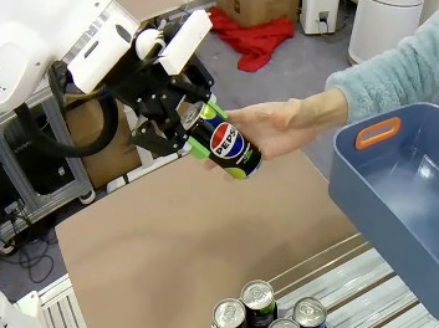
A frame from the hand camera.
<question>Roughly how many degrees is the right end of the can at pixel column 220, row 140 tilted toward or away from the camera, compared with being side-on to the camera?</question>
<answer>Away from the camera by 23°.</answer>
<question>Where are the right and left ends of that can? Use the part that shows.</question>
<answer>column 253, row 171 and column 188, row 108</answer>
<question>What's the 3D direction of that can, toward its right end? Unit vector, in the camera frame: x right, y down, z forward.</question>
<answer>[0.68, 0.61, 0.41]</answer>
